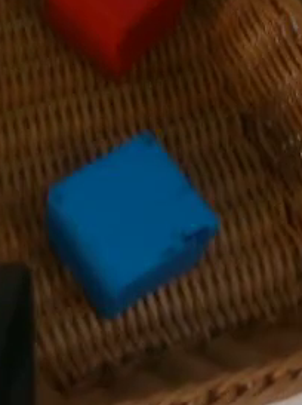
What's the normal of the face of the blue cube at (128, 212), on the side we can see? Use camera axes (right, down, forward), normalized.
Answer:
x=0.16, y=-0.35, z=-0.92
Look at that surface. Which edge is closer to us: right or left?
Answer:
left
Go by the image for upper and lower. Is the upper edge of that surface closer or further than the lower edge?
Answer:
further
